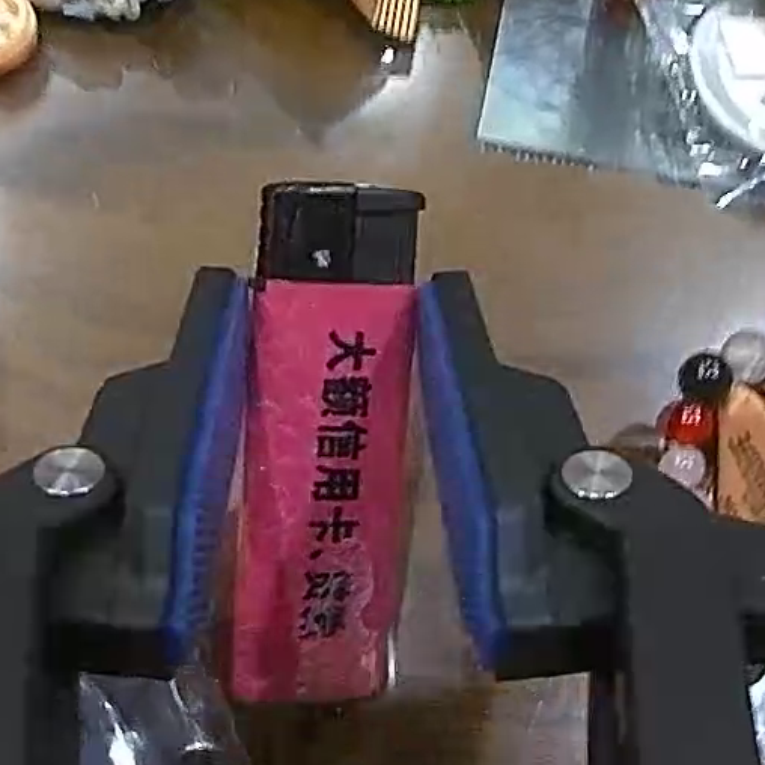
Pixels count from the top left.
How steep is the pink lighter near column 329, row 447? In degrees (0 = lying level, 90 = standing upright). 38 degrees
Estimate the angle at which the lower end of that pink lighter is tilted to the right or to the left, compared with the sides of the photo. To the left by 5 degrees
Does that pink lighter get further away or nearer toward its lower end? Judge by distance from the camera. Further away
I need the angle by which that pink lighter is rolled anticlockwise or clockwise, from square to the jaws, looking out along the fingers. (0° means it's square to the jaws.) Clockwise by 4 degrees
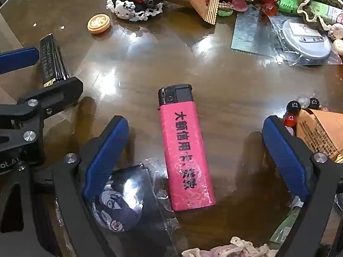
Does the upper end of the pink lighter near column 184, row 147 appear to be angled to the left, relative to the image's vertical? Yes
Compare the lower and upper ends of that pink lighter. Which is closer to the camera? The lower end
